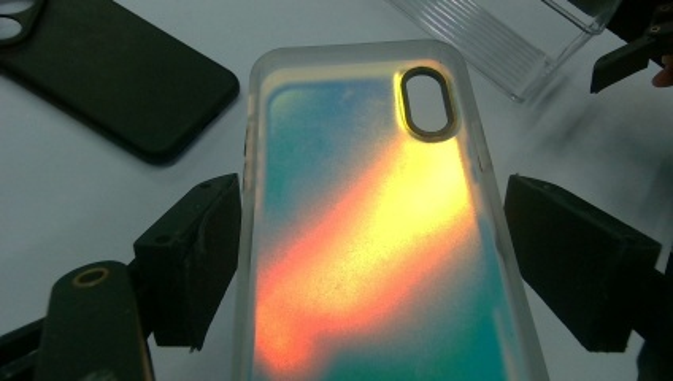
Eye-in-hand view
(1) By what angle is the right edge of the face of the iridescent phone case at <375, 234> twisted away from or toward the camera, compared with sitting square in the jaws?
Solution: toward by 2°
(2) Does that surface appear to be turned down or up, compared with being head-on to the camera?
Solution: up
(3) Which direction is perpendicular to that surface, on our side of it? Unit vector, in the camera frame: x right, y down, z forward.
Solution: x=-0.04, y=-0.35, z=-0.94
